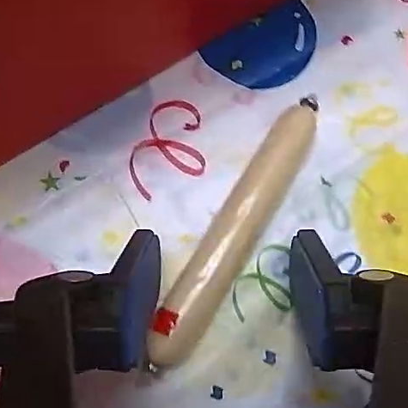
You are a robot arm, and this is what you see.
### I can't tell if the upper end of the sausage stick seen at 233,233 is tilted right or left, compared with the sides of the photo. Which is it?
right

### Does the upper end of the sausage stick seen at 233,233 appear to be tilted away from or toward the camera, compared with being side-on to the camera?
away from the camera

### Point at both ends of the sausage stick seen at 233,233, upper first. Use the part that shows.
311,96 and 152,367

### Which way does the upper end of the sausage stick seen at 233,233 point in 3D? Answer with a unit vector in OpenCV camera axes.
(0.50, -0.82, 0.26)

